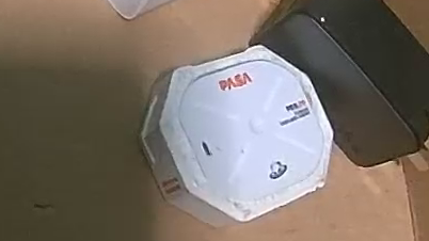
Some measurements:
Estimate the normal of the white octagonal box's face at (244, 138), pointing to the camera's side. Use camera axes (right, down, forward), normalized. (0.45, -0.29, -0.84)
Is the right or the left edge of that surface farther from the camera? the right edge
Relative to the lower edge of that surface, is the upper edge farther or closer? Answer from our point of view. farther
